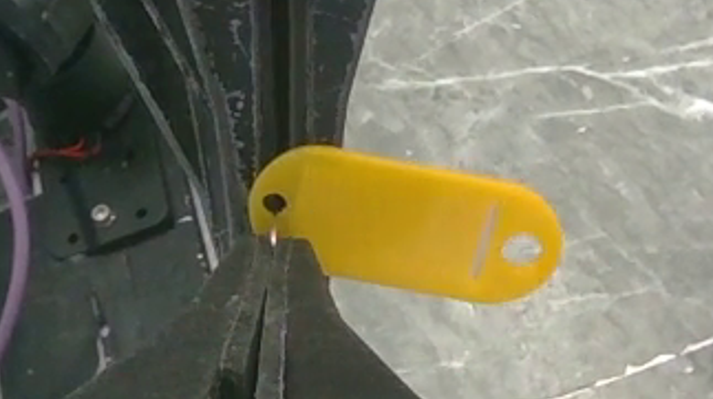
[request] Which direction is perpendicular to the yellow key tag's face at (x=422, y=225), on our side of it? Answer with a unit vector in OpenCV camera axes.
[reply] x=0.10, y=0.46, z=-0.88
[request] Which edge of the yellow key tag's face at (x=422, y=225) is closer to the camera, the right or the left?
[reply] the left edge
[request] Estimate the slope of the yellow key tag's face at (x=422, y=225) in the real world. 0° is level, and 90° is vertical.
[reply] 59 degrees
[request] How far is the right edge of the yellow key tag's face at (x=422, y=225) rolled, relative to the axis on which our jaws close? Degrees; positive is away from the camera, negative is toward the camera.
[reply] 3
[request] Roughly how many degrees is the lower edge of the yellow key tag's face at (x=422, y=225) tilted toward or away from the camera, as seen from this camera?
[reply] away from the camera by 29 degrees
